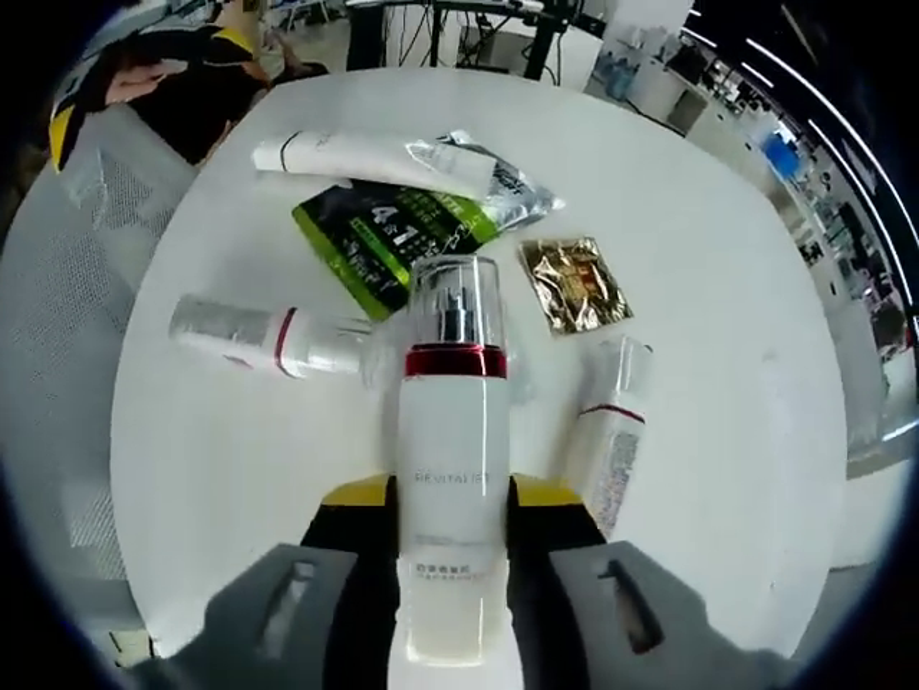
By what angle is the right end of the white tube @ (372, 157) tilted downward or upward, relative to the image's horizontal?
6° downward.
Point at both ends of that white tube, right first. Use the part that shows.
(491, 179) and (253, 153)
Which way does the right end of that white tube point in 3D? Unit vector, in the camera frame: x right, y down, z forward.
(0.97, 0.20, 0.12)
